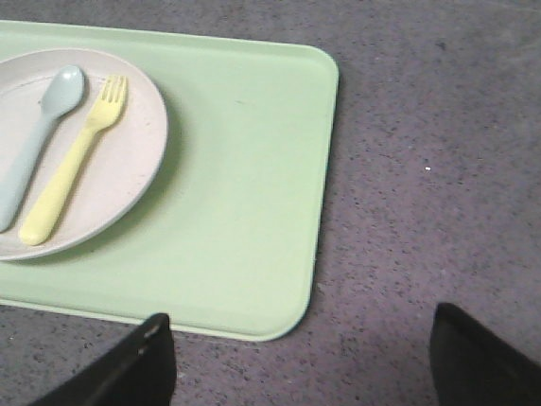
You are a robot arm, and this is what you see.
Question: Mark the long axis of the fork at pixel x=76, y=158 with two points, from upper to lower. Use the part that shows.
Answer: x=124, y=76 and x=25, y=243

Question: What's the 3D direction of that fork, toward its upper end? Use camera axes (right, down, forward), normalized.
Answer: x=0.27, y=-0.84, z=0.47

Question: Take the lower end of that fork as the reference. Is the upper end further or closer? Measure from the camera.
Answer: further

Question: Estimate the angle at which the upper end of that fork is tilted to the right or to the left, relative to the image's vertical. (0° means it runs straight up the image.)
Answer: 31 deg to the right

